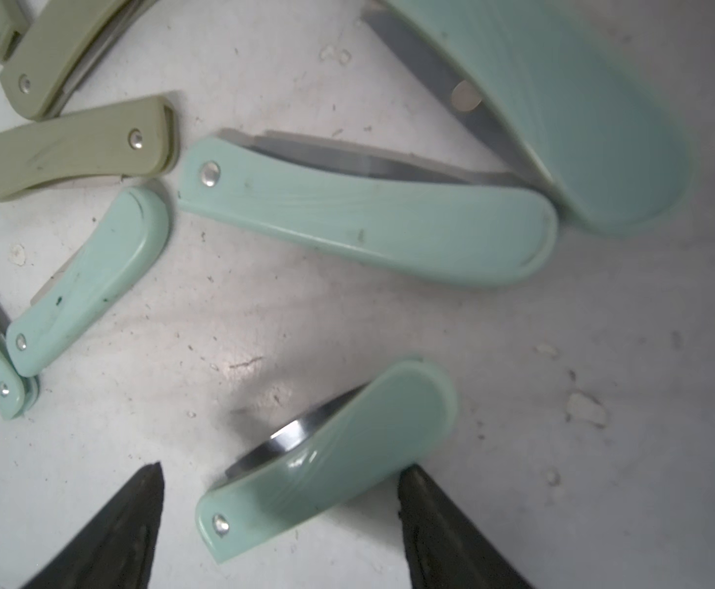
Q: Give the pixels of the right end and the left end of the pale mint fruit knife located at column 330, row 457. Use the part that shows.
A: column 452, row 382 and column 200, row 538
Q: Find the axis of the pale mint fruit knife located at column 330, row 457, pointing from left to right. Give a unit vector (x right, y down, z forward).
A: (0.78, -0.60, -0.17)
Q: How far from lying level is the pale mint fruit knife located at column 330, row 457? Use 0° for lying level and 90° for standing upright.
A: 1 deg.
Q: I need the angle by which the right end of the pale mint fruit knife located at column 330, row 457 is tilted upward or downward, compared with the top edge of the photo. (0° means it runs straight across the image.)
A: 32 deg upward.
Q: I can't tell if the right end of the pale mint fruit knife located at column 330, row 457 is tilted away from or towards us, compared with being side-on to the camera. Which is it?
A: Towards us.
